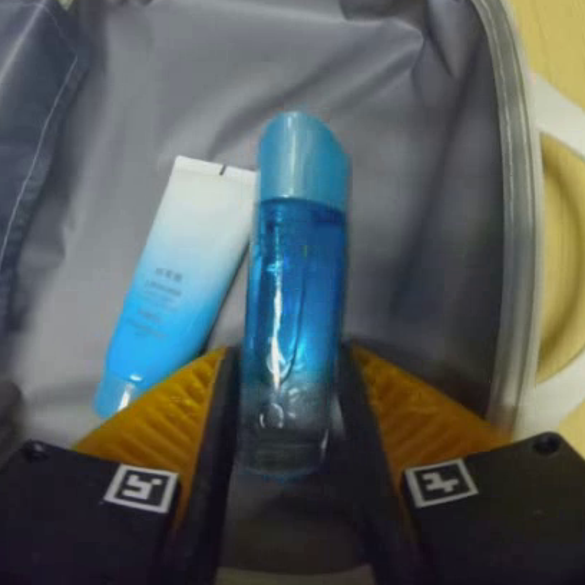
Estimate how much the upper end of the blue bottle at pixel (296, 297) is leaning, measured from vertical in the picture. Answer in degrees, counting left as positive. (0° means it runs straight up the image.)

-5

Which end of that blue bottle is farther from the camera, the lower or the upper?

the upper end

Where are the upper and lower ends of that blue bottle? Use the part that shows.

(312, 113) and (278, 478)

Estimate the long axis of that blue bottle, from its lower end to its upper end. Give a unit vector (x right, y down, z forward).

[0.08, -0.99, 0.15]

